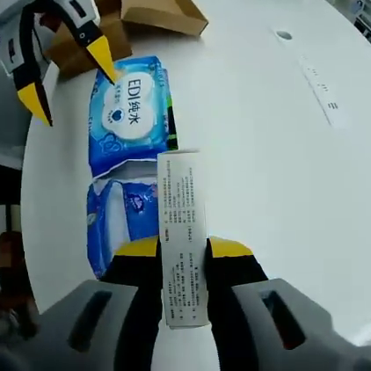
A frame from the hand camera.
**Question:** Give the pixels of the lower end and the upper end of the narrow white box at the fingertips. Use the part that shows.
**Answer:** (186, 327) and (179, 151)

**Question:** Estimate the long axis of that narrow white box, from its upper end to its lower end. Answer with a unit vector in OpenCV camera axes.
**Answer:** x=0.04, y=0.98, z=-0.18

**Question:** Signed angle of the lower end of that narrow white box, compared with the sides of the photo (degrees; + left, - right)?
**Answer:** -3

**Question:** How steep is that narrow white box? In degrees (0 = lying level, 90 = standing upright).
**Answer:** 0 deg

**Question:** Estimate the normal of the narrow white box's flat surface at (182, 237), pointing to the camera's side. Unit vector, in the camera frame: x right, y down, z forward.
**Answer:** x=-0.05, y=-0.18, z=-0.98

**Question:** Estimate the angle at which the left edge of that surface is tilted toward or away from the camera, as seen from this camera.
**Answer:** 4 deg away

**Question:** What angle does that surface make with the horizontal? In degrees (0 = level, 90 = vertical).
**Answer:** 1 deg

